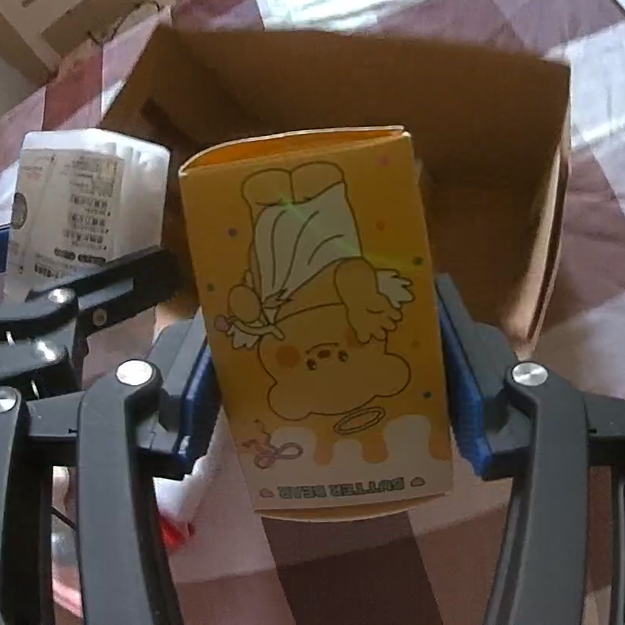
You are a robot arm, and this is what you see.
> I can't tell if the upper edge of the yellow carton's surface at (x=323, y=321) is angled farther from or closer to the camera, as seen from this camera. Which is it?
closer to the camera
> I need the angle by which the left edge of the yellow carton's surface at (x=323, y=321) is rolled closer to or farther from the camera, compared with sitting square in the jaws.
2° farther from the camera
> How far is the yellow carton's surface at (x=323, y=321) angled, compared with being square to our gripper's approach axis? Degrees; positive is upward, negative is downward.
18
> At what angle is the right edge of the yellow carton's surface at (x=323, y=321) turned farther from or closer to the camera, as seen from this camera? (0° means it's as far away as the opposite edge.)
3° closer to the camera
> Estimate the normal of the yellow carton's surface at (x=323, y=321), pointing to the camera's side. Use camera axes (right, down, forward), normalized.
x=-0.07, y=0.26, z=-0.96
